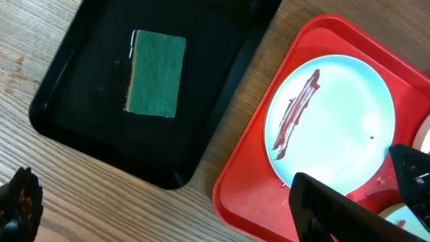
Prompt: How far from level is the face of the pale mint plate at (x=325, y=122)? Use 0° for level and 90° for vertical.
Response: 1 degree

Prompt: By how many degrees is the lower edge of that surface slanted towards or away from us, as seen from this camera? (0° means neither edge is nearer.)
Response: away by 13 degrees

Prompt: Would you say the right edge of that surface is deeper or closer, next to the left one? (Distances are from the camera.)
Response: deeper

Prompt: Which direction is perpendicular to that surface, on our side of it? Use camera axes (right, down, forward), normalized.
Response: (0.31, 0.19, -0.93)

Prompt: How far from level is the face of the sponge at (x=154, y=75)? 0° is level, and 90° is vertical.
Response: 1 degree

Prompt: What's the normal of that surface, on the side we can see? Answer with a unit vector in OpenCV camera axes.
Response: (0.32, 0.19, -0.93)

